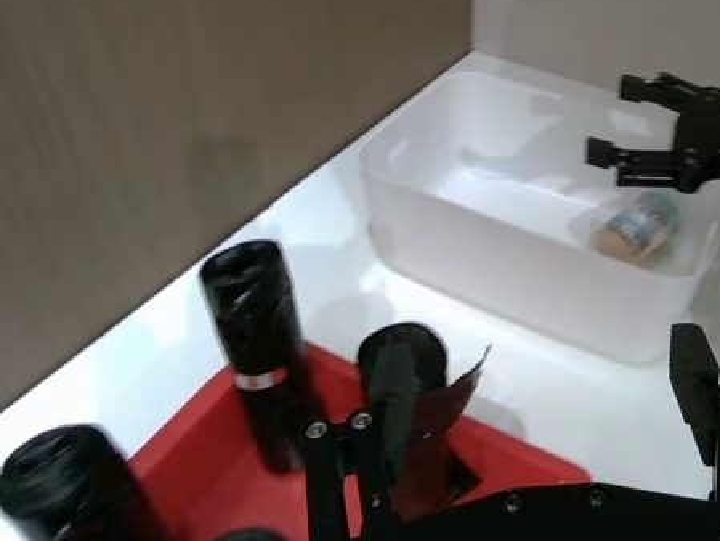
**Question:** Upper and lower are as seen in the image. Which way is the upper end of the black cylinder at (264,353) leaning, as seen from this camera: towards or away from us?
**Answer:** towards

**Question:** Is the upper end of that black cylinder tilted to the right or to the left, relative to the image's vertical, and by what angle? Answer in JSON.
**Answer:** {"direction": "left", "degrees": 13}

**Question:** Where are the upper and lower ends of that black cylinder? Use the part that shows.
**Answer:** (239,244) and (291,470)

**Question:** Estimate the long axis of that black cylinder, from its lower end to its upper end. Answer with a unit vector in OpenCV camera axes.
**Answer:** x=-0.12, y=-0.81, z=-0.58

